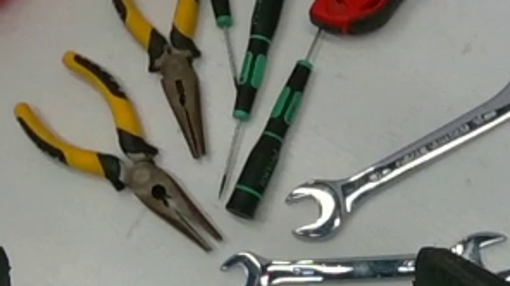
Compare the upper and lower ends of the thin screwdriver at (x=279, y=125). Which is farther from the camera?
Upper.

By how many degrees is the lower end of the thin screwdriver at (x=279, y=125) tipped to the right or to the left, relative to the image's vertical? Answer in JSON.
{"direction": "left", "degrees": 24}

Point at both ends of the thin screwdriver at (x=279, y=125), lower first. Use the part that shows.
(x=238, y=217) and (x=320, y=31)

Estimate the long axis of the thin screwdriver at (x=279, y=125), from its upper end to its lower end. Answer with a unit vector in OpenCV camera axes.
[-0.39, 0.86, -0.32]

